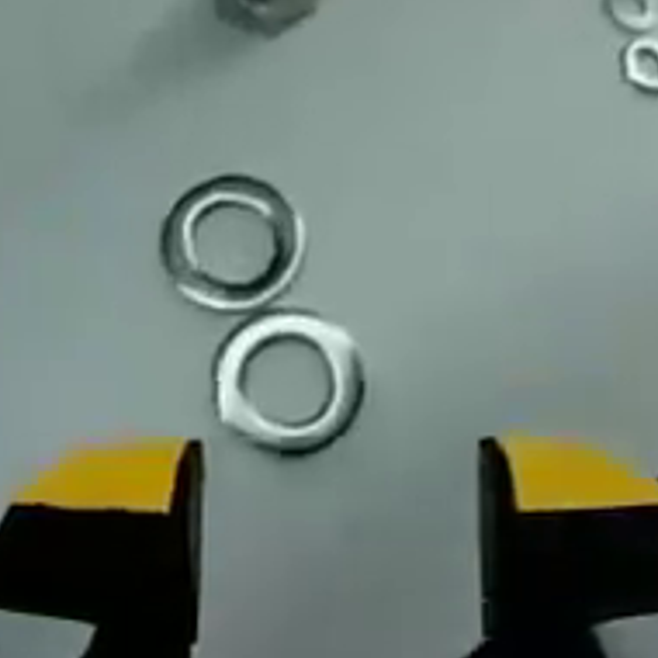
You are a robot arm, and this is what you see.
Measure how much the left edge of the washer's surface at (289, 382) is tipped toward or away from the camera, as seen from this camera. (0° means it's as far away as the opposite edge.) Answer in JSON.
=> {"direction": "toward", "degrees": 2}
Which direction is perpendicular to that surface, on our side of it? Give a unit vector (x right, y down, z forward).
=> x=0.08, y=-0.16, z=-0.98
